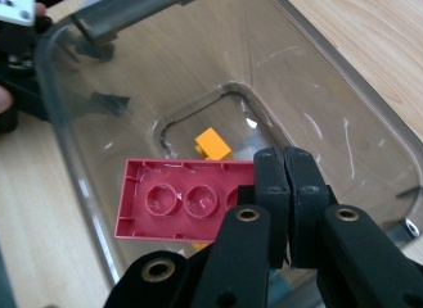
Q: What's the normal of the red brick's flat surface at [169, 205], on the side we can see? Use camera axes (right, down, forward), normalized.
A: (-0.26, -0.22, -0.94)
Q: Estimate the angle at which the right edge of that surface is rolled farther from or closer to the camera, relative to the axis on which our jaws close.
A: 6° closer
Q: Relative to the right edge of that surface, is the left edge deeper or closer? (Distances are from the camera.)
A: Deeper
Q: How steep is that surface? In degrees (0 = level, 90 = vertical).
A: 9°
